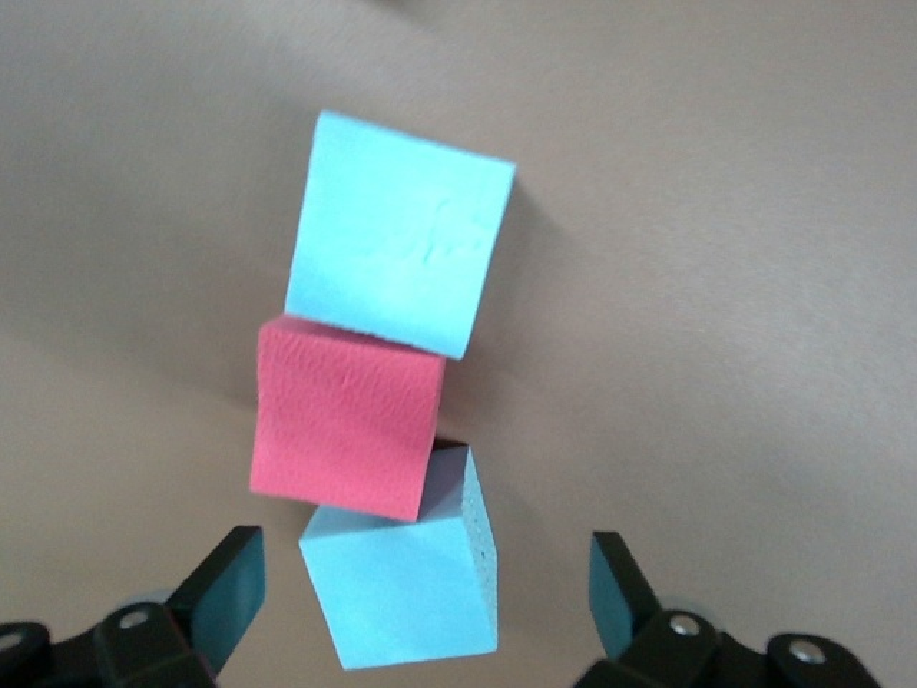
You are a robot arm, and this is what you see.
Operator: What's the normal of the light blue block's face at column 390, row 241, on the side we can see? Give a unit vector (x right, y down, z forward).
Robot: x=-0.06, y=0.27, z=-0.96
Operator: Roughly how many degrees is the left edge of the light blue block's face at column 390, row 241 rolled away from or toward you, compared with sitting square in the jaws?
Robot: Away by 3 deg.
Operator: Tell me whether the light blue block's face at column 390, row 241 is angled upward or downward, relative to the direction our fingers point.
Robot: Down.
